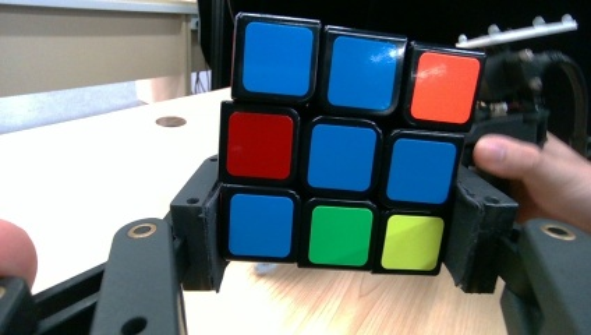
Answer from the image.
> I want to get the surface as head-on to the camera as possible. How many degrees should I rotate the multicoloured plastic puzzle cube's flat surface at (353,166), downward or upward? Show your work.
Normal (right, down, forward): x=0.00, y=0.16, z=-0.99
Result: turn it 9 deg up
